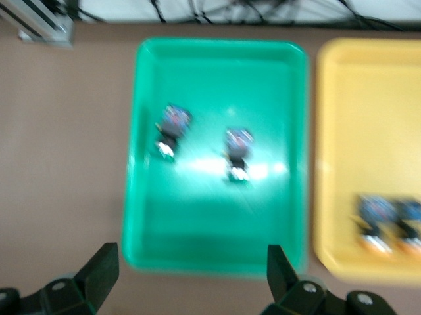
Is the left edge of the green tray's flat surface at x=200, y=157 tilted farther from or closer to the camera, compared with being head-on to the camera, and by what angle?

farther by 5 degrees

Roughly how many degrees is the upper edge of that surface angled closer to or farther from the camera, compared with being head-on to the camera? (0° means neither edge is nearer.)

farther by 6 degrees

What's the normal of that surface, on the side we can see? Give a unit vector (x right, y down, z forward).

x=-0.04, y=-0.10, z=-0.99

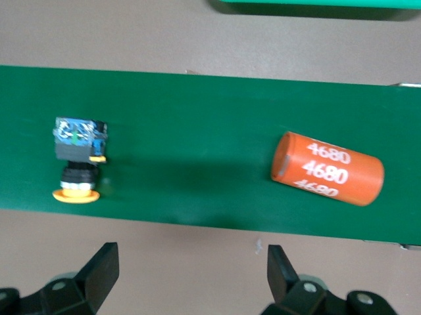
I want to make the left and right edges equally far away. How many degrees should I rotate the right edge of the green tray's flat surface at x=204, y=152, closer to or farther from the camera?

turn it farther from the camera by 5 degrees

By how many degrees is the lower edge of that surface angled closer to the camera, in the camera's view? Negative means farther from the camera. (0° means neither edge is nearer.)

-7

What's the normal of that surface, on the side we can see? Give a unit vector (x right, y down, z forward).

x=-0.06, y=0.15, z=-0.99

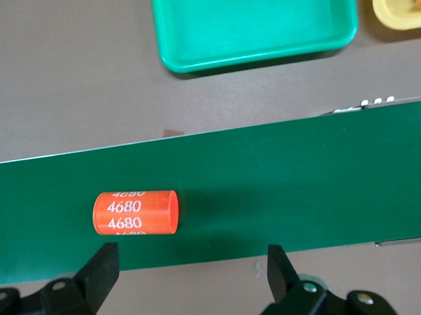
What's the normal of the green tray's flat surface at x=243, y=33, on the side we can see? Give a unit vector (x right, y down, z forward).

x=-0.07, y=0.04, z=-1.00

